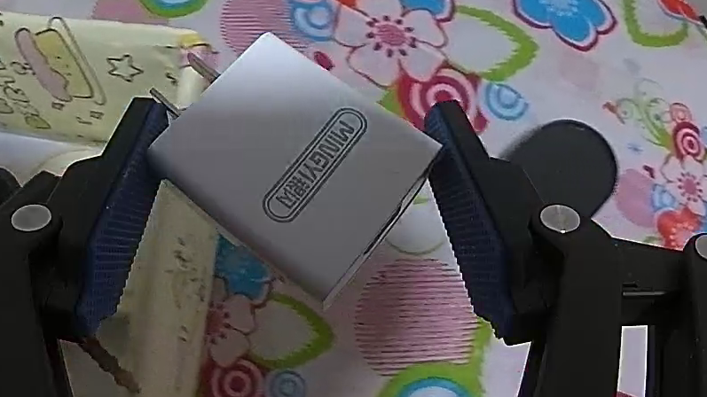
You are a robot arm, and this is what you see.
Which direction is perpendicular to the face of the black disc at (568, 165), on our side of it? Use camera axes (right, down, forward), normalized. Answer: (0.07, -0.34, -0.94)
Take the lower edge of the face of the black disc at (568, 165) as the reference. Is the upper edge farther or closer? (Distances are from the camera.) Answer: farther
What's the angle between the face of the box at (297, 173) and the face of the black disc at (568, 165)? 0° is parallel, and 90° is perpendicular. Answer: 4°
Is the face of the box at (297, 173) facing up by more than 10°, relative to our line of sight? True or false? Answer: true
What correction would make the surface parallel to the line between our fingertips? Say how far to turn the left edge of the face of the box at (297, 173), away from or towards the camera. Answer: turn it towards the camera by 4°
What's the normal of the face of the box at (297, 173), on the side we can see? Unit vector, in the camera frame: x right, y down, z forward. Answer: (0.02, -0.29, -0.96)
